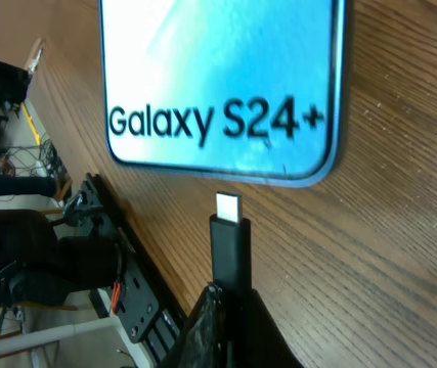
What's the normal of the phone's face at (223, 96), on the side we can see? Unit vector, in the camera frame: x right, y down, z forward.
[-0.60, 0.10, -0.80]
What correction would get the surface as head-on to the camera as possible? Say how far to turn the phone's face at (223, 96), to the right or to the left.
Turn it to the right by 36 degrees.
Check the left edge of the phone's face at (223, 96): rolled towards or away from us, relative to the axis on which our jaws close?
Away from us.
